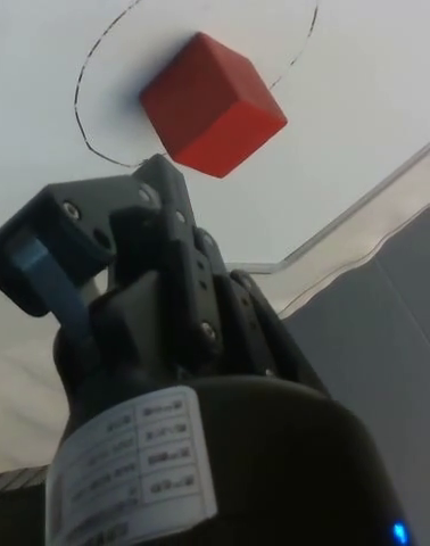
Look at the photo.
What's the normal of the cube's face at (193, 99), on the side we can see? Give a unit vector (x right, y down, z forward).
(-0.62, -0.07, -0.79)
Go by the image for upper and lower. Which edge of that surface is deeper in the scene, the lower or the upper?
The upper edge.
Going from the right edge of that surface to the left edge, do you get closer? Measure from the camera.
No.
